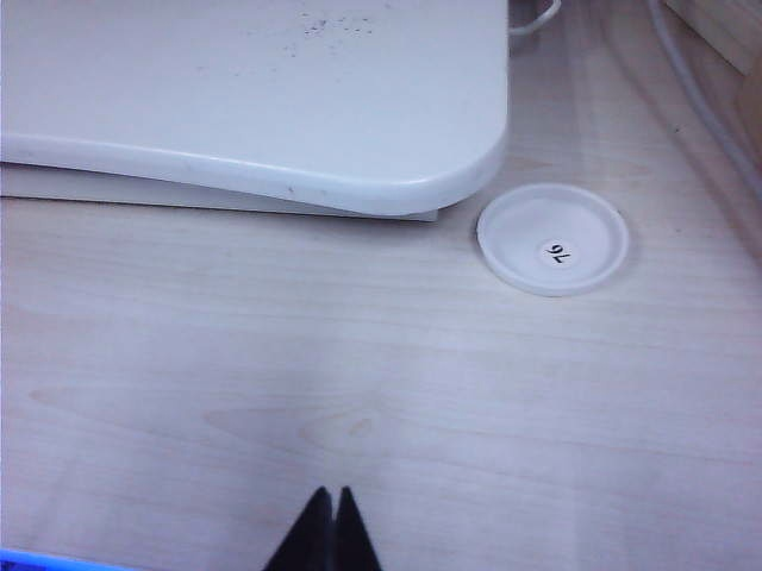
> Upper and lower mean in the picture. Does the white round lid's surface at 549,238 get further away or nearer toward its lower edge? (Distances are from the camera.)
Nearer
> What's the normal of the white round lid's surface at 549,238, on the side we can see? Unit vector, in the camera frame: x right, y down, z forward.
(-0.04, -0.54, -0.84)
